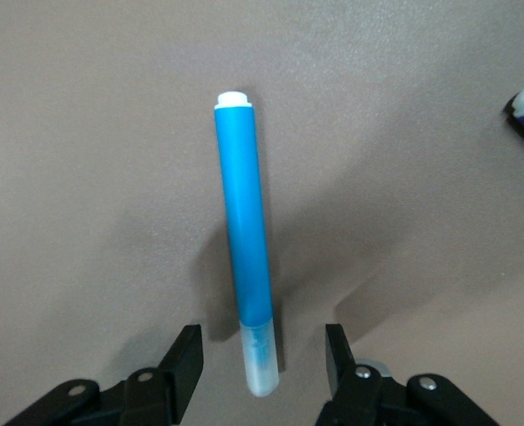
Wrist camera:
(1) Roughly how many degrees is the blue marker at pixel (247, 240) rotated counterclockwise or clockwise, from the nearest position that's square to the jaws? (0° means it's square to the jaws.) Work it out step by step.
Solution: Ends: lower (266, 395); upper (231, 91)
Axis, upper to lower (right, down, forward): [0.10, 0.97, 0.23]
Fingers: [0.06, -0.11, 0.99]
Result: CCW by 4°
